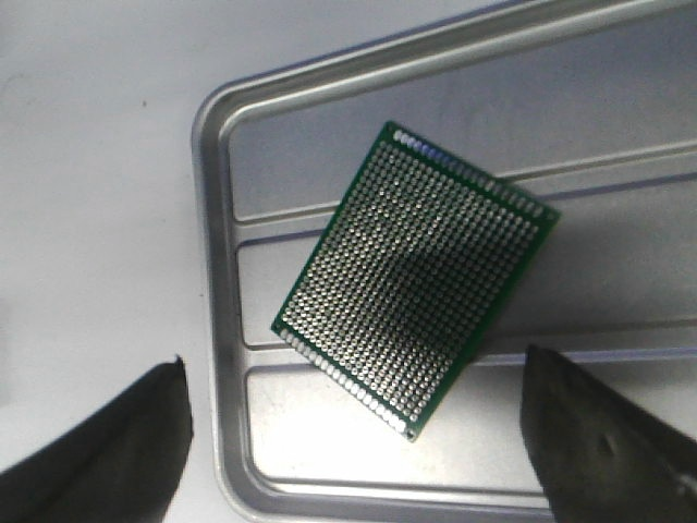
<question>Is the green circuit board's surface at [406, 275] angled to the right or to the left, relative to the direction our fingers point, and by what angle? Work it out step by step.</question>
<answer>Normal (right, down, forward): x=-0.39, y=-0.03, z=-0.92
Fingers: x=0.00, y=-0.37, z=0.93
Result: Left by 24 deg.</answer>
